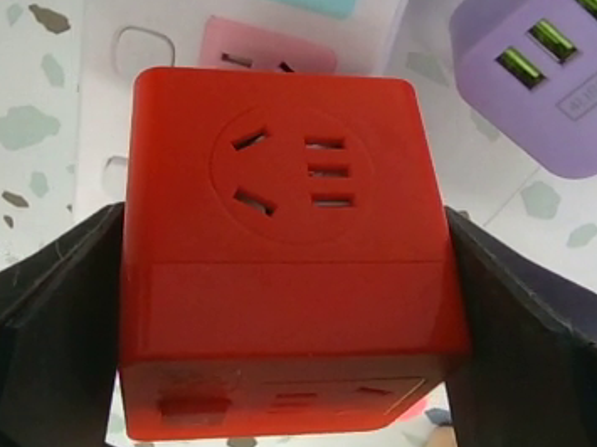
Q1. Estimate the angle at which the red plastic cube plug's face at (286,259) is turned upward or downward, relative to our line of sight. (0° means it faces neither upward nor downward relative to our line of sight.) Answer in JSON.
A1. {"direction": "up", "degrees": 24}

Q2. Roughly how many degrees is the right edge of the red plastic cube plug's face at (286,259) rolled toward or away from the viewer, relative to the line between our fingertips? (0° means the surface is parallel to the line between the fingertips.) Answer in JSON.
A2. {"direction": "away", "degrees": 9}

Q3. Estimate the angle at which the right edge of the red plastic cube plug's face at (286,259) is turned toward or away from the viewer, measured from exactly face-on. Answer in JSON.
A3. {"direction": "away", "degrees": 10}

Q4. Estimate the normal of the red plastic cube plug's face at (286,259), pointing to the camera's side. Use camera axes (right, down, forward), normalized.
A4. x=0.17, y=-0.45, z=-0.88

